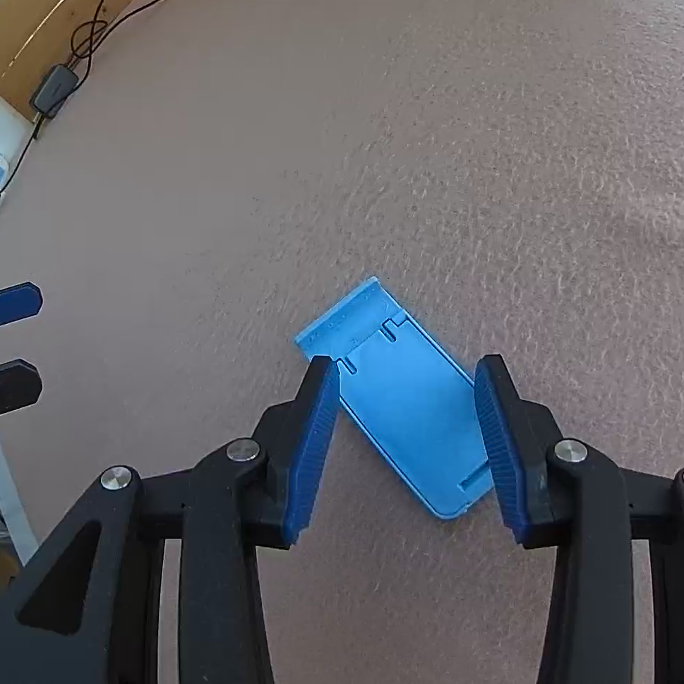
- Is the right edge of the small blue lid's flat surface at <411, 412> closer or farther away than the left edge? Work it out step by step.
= Normal (right, down, forward): (-0.42, -0.25, -0.87)
Result: Closer.
